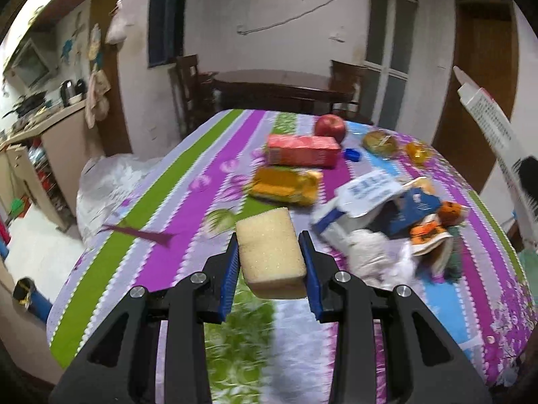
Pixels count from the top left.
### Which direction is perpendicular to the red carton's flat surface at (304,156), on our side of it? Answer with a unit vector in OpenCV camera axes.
[0.03, 0.59, -0.80]

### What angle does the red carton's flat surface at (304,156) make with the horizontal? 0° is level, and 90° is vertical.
86 degrees

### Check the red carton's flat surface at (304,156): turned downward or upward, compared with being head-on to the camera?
down

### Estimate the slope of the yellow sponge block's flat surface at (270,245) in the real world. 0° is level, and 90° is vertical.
15 degrees

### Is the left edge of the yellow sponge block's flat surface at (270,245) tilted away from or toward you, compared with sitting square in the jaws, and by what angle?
11 degrees away

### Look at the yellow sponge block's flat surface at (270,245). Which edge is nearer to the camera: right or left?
right

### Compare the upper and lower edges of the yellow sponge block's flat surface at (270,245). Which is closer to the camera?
lower

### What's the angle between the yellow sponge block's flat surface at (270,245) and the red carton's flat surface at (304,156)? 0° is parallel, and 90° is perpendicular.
81 degrees

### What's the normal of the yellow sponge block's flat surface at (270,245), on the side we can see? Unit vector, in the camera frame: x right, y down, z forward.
[-0.19, -0.68, -0.70]

